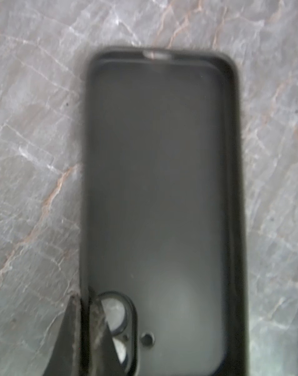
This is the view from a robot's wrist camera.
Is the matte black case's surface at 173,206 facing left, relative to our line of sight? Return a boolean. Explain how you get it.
Normal (right, down, forward): (0.32, -0.05, -0.95)
Result: False
